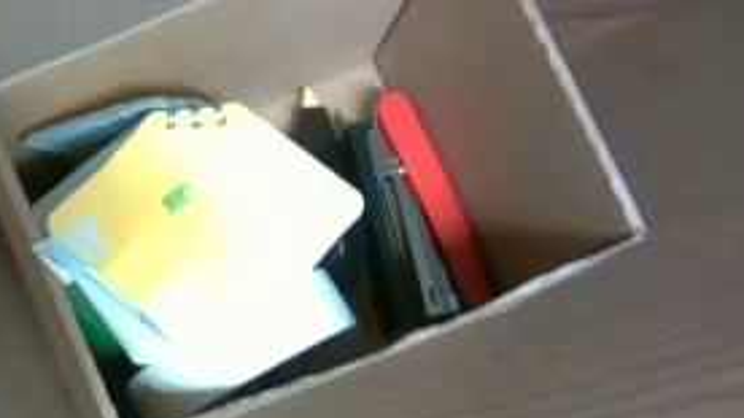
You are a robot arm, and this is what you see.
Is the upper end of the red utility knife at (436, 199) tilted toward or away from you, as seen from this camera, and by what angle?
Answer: Away by 7 deg
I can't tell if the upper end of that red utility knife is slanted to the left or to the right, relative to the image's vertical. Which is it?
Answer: Left
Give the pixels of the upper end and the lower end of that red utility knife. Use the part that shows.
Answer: (387, 93) and (484, 303)
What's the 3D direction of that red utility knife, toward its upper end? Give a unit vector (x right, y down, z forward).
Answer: x=-0.43, y=-0.89, z=0.15
